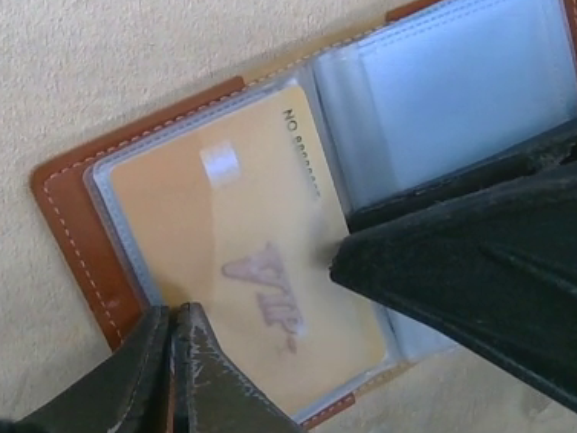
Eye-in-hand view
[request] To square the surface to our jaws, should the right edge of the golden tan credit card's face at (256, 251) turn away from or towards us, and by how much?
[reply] Turn it 15° towards us.
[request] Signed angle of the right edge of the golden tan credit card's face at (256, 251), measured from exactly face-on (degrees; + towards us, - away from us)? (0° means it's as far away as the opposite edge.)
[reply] -21
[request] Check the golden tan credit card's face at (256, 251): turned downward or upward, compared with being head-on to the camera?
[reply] Downward.
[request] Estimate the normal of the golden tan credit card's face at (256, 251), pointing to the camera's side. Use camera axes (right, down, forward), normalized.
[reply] [0.40, 0.17, -0.90]
